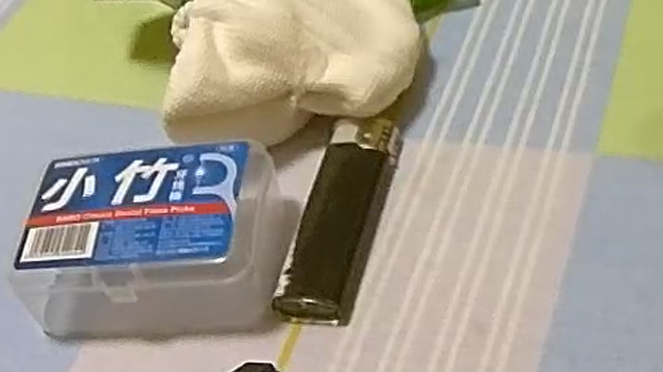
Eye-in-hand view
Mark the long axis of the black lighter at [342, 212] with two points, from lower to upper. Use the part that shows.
[306, 327] and [380, 97]

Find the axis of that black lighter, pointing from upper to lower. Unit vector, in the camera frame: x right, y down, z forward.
x=-0.26, y=0.73, z=-0.63

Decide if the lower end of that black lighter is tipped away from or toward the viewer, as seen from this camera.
Toward.

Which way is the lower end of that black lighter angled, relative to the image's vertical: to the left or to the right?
Left.

